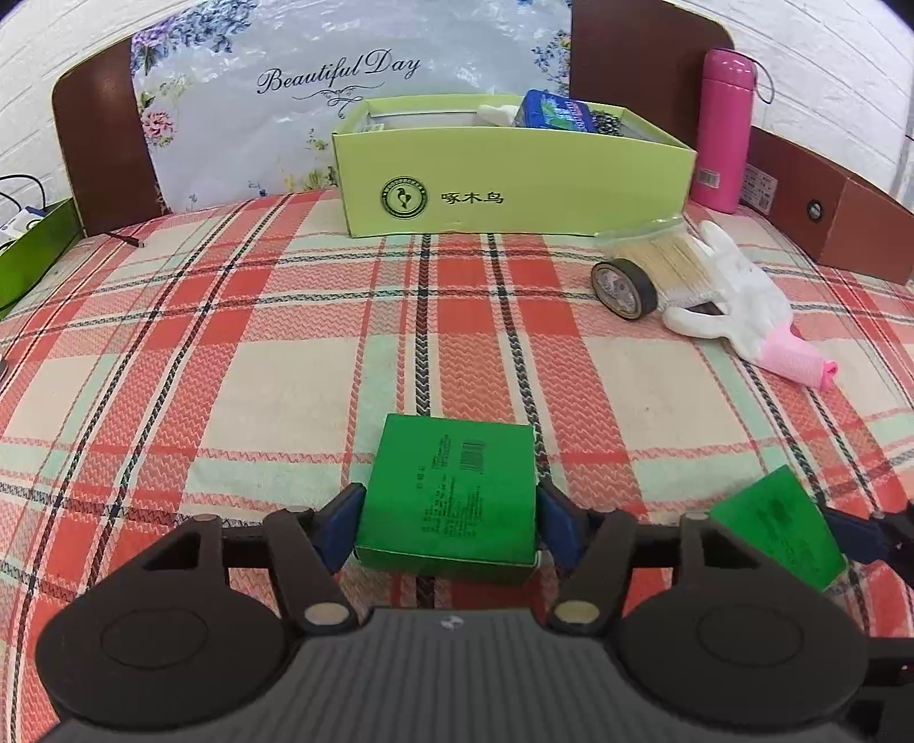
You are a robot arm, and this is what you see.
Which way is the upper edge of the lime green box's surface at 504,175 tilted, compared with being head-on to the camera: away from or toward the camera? toward the camera
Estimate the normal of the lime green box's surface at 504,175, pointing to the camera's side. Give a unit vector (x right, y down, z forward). x=0.04, y=0.74, z=-0.67
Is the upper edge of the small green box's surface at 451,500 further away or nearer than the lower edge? further away
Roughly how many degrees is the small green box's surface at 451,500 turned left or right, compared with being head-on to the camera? 1° left
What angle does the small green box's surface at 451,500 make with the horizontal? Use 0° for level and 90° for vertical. 2°
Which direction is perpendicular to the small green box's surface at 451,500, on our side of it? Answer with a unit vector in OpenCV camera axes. x=-0.01, y=-0.72, z=-0.69
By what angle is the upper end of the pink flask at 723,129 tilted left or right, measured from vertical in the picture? 6° right
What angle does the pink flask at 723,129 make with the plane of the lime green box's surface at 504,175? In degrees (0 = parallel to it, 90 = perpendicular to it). 9°
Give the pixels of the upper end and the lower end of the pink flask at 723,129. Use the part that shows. 728,50 and 712,209
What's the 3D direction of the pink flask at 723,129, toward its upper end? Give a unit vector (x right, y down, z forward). x=-0.05, y=-0.78, z=-0.63
